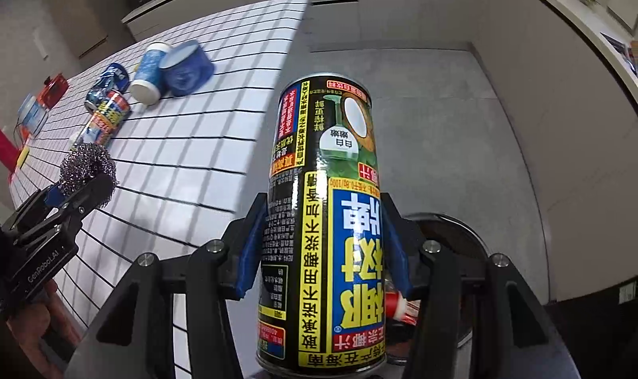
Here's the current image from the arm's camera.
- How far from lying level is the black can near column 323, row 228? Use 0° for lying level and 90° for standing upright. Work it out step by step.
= Ends: upper column 326, row 74; lower column 320, row 377
Axis, lower to upper (right, down, forward): [0.02, -0.95, 0.32]
Up: [-0.16, -0.43, -0.89]
Result: 7 degrees
